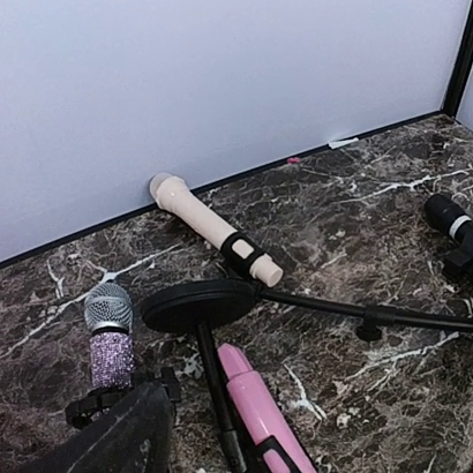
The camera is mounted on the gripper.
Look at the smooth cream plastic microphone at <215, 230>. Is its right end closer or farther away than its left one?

Closer.

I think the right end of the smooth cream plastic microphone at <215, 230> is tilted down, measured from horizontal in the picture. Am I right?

Yep.

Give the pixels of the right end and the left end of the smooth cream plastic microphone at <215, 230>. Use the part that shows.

<278, 281> and <153, 177>

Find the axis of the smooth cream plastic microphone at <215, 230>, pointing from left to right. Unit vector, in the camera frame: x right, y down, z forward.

[0.66, 0.52, -0.54]

